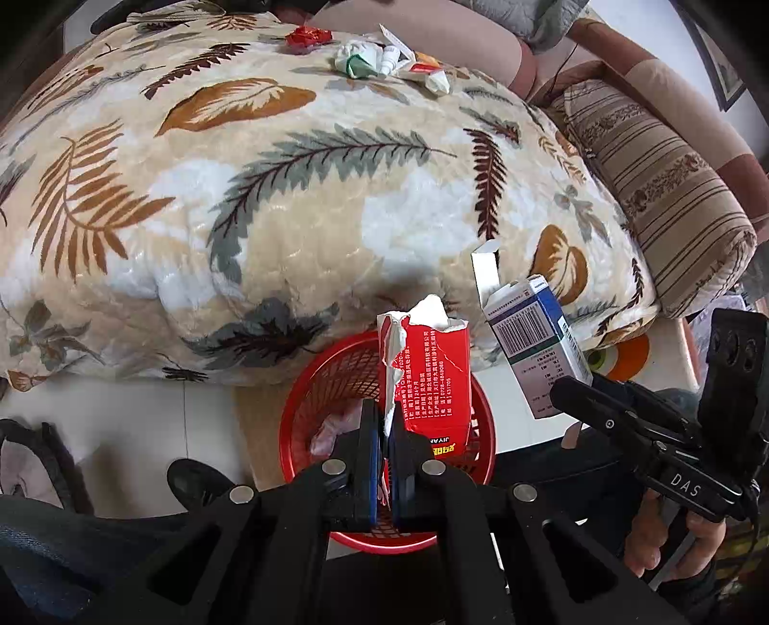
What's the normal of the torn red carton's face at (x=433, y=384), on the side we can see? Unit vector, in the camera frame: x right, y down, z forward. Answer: x=0.16, y=-0.16, z=-0.97
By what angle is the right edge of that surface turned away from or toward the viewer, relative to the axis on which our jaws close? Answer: 8 degrees away from the viewer
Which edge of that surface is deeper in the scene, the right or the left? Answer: The right edge
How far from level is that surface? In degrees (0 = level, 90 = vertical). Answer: 17 degrees
